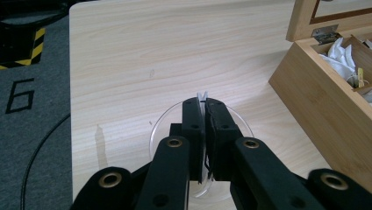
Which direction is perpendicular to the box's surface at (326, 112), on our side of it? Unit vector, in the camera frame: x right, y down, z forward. x=-0.94, y=0.23, z=-0.24
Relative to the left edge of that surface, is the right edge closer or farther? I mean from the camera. closer
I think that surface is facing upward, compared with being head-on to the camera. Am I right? no
